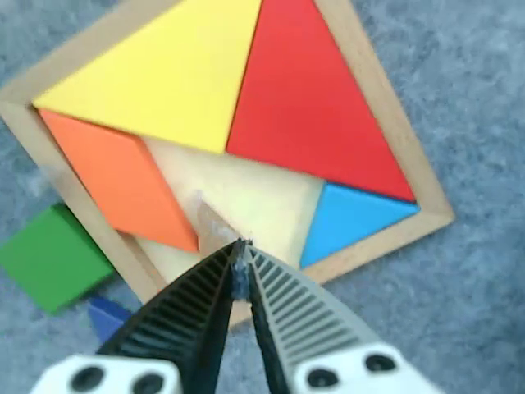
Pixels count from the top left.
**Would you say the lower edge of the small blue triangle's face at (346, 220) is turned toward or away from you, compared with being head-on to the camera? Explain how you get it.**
Normal (right, down, forward): [-0.06, 0.27, -0.96]
Result: away

